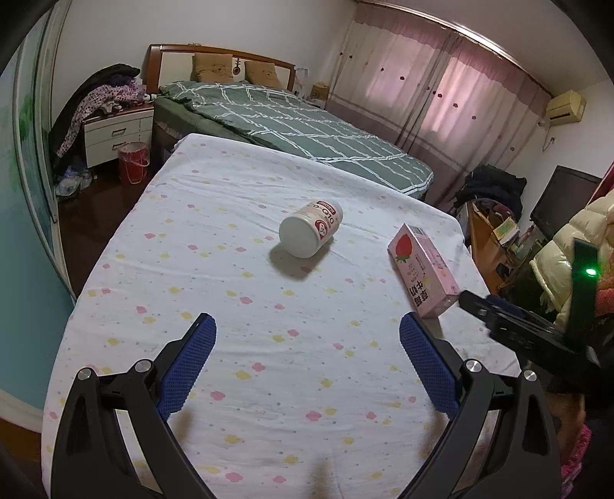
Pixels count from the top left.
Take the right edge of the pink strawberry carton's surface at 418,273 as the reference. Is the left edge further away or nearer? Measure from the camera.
Further away.

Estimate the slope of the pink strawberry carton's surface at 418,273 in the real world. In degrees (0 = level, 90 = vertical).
88 degrees.

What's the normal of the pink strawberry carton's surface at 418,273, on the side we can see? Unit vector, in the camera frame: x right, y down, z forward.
[-0.92, -0.14, -0.36]

